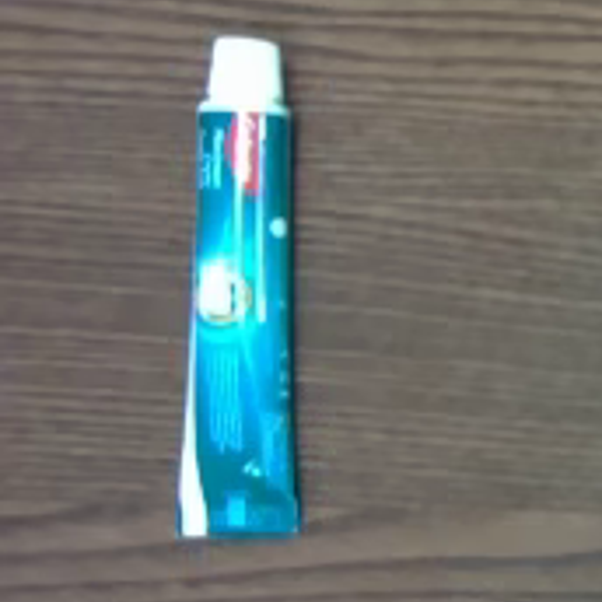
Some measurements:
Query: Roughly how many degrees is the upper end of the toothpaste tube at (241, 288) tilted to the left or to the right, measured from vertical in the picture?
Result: 0°.
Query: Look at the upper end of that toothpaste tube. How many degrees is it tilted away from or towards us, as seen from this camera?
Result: Away by 1°.
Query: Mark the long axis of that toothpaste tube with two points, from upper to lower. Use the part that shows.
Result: (241, 38) and (242, 539)
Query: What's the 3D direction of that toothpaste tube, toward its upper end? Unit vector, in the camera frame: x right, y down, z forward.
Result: (-0.01, -1.00, 0.02)
